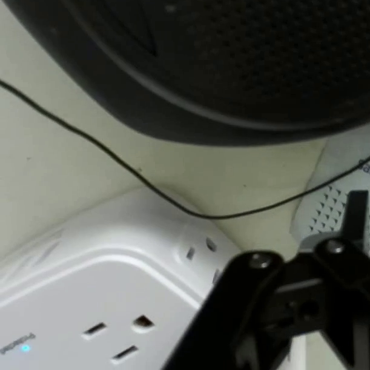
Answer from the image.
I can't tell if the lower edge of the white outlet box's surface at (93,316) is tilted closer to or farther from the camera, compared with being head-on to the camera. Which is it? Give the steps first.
Normal (right, down, forward): x=-0.23, y=0.45, z=-0.86
Result: farther
